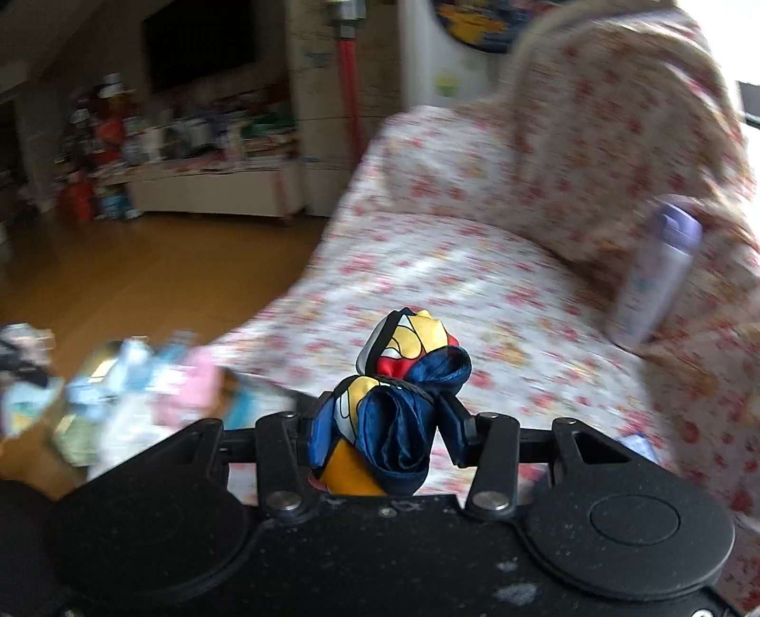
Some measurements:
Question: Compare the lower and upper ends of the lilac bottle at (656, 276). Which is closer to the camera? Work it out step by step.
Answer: Ends: upper (682, 200); lower (623, 349)
Axis, lower to upper (right, down, forward): [0.06, -0.84, -0.54]
Result: Upper

